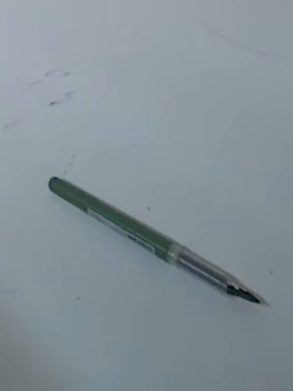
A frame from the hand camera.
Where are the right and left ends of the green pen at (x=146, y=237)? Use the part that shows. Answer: (x=264, y=304) and (x=49, y=181)
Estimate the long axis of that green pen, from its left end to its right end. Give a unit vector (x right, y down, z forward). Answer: (0.88, 0.35, -0.33)
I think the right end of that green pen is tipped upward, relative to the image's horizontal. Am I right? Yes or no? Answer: No.
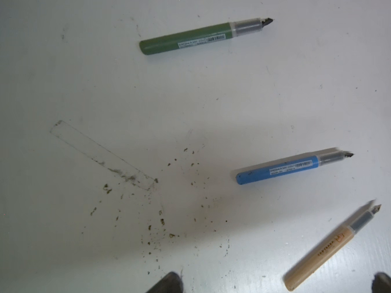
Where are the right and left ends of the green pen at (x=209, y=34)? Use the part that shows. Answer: (x=273, y=20) and (x=140, y=50)
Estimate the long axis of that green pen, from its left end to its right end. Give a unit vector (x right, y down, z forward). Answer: (0.93, -0.35, -0.10)
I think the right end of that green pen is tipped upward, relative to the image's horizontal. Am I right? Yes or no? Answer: Yes.
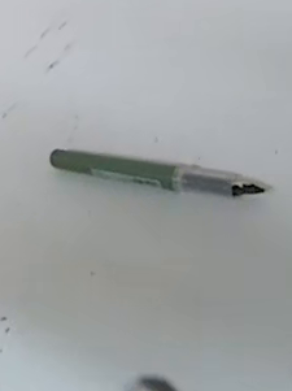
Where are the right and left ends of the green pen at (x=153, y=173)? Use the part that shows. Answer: (x=265, y=189) and (x=49, y=158)
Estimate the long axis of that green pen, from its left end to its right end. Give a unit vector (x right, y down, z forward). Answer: (0.85, 0.10, -0.52)
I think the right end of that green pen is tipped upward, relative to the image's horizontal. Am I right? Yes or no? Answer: No.
